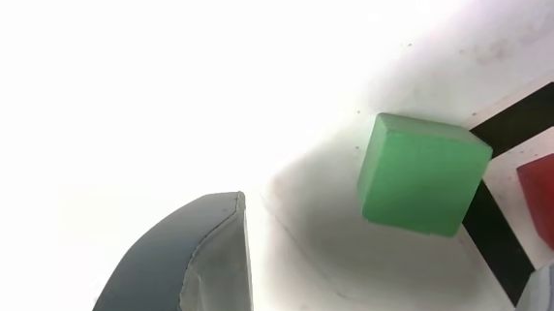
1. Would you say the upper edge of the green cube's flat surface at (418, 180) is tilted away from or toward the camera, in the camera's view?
toward
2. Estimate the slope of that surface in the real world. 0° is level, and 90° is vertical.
1°
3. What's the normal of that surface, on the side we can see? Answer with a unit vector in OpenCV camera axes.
x=-0.12, y=0.25, z=-0.96
